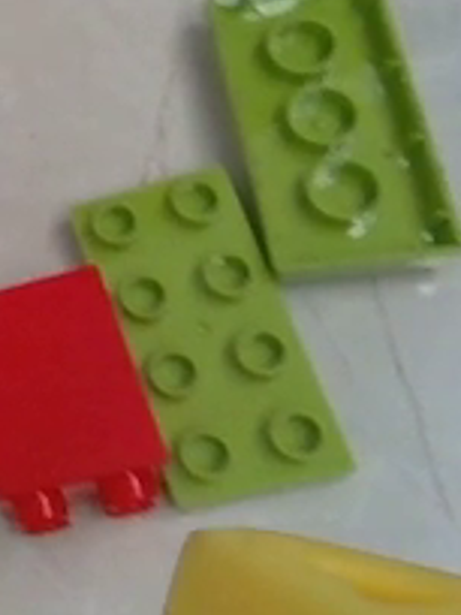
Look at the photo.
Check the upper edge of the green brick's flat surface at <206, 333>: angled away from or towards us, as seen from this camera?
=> Away.
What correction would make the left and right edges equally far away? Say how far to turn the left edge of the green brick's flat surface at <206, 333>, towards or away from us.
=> Turn it away from us by 7°.
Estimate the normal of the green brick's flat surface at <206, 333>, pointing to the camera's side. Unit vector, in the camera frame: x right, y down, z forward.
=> [0.13, -0.25, -0.96]
